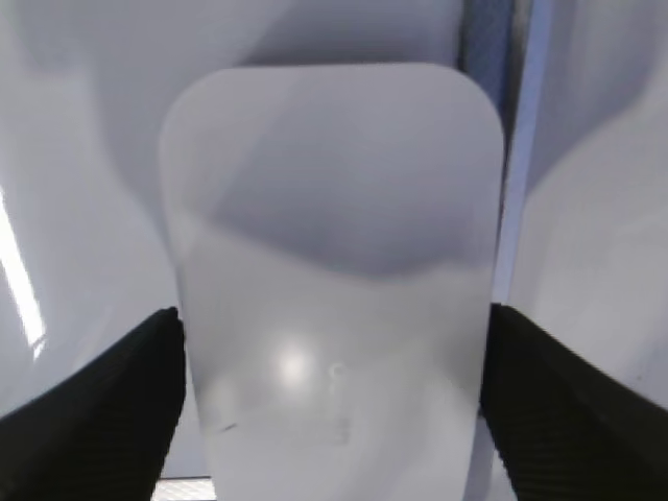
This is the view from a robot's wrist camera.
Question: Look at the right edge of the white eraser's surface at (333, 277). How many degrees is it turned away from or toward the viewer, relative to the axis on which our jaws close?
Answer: 0°

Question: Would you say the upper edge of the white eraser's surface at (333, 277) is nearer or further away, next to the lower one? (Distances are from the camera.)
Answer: Nearer

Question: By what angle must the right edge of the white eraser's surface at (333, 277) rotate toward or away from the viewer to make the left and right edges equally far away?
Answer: Turn it toward the viewer by 2°

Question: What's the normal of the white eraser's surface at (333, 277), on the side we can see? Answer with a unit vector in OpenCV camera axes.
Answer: x=0.03, y=0.40, z=-0.92

